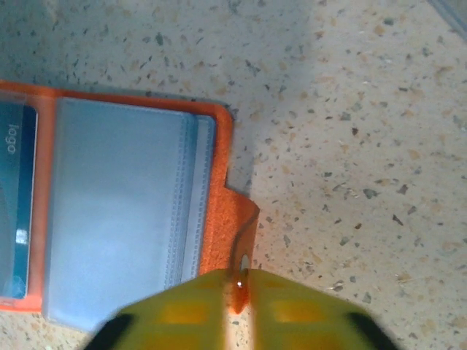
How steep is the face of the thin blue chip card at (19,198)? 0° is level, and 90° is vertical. 18°
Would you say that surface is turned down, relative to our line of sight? Yes
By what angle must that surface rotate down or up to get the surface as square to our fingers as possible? Turn it 18° down
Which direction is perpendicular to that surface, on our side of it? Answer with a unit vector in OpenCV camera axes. [0.00, 0.13, -0.99]
